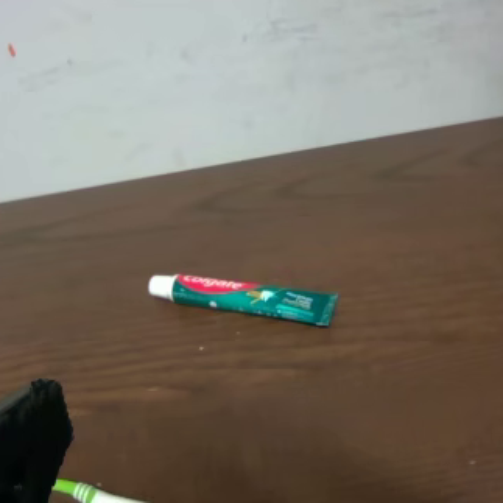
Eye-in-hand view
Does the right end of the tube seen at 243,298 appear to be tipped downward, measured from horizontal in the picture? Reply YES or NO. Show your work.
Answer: Ends: right 335,312; left 149,283
Result: YES
